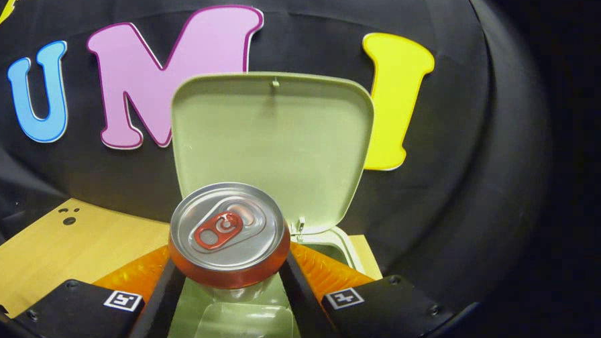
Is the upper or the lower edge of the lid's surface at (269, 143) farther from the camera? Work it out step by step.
Normal (right, down, forward): (0.11, 0.48, -0.87)
Result: Lower.
